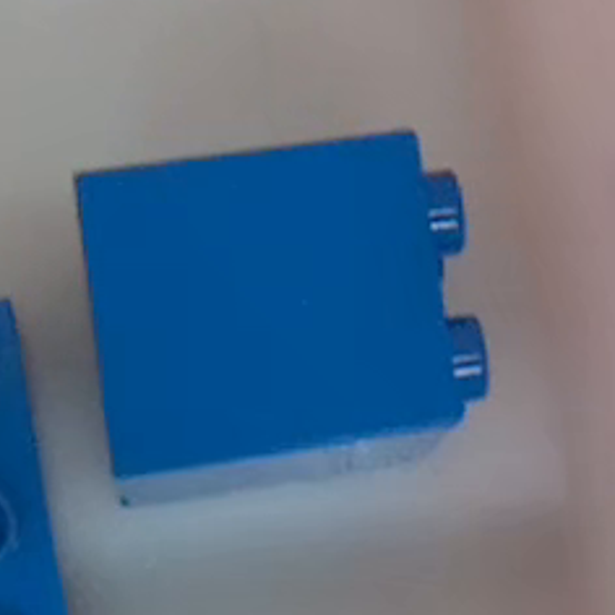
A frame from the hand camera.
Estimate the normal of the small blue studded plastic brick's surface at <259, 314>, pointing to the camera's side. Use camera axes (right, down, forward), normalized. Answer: [0.05, -0.19, -0.98]
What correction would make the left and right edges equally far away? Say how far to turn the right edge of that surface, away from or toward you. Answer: Turn it 1° toward me
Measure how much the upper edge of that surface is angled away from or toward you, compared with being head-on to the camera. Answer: 11° away
